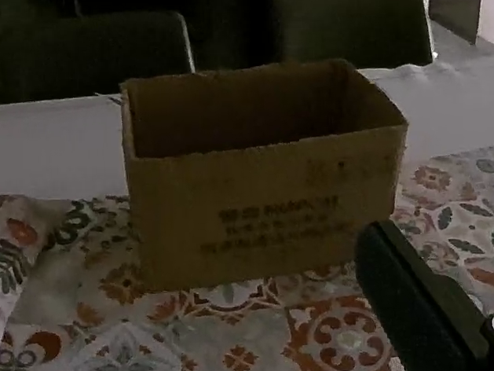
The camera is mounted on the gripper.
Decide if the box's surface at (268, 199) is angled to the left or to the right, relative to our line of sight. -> Right
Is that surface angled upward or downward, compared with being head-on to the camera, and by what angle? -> 39° down
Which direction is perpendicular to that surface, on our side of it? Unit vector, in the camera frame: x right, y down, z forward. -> x=0.21, y=0.59, z=-0.78
